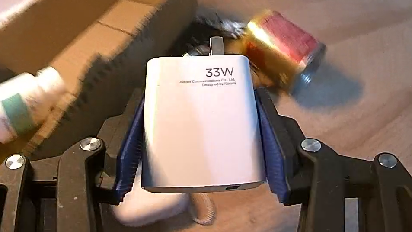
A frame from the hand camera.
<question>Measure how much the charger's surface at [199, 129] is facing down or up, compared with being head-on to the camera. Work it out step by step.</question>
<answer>Normal (right, down, forward): [0.02, -0.32, -0.95]
Result: 16 deg up</answer>
